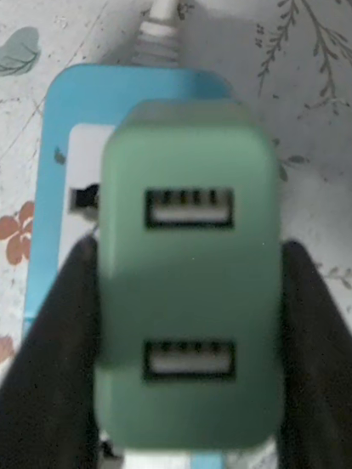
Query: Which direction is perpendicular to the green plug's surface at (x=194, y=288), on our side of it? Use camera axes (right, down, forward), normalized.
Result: (-0.05, 0.23, -0.97)
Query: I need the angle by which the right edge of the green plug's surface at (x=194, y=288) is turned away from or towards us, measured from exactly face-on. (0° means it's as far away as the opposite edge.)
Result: 1° towards us
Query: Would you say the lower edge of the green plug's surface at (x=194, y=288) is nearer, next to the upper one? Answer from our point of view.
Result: no
